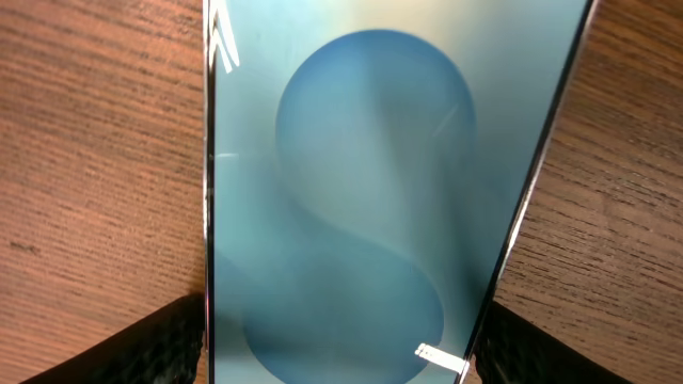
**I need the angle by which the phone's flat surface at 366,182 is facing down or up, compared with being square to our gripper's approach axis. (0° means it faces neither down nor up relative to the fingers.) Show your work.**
Normal (right, down, forward): x=-0.01, y=0.35, z=-0.94
Fingers: x=0.01, y=-0.44, z=0.90
Result: 6 deg up

